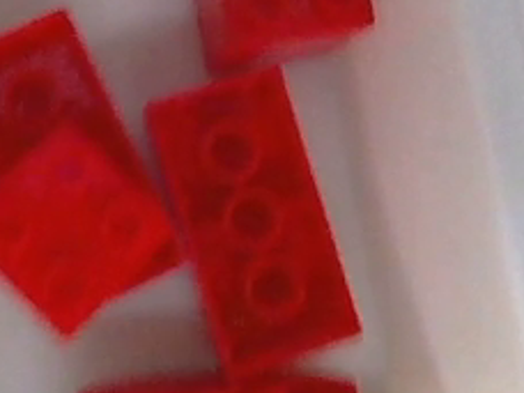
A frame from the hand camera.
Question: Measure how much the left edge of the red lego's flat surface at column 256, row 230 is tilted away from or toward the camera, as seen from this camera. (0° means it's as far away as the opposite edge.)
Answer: 7 deg toward

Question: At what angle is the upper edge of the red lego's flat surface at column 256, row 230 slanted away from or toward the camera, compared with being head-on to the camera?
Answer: 4 deg toward

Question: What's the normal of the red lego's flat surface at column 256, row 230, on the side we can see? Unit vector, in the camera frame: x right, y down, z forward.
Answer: [0.14, 0.03, -0.99]

